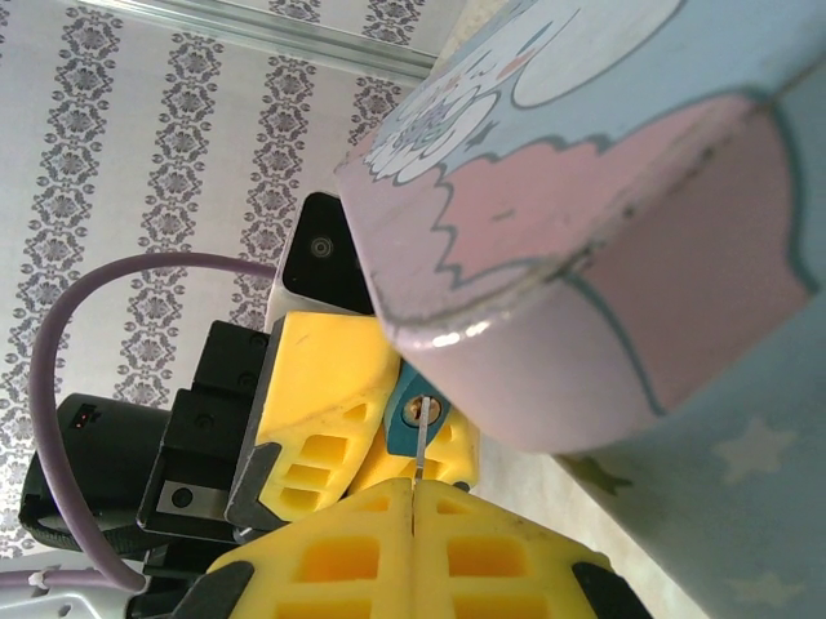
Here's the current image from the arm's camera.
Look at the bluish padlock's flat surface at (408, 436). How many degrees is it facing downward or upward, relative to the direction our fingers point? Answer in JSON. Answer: {"direction": "down", "degrees": 1}
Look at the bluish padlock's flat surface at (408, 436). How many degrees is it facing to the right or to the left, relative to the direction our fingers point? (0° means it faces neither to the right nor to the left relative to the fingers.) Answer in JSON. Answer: {"direction": "right", "degrees": 11}
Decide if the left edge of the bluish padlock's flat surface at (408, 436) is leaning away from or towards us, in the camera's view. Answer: Towards
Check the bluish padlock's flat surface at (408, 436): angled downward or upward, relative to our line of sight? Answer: Down
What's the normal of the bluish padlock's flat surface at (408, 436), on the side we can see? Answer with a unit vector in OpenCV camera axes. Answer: [0.19, 0.43, -0.88]
